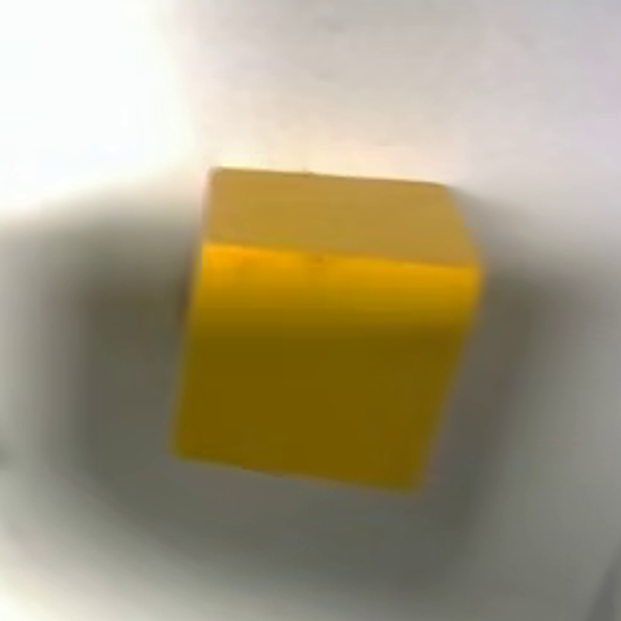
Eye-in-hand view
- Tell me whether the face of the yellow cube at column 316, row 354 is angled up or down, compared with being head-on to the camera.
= Down.
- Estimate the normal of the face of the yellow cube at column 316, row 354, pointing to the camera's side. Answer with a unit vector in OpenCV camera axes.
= (0.05, 0.41, -0.91)
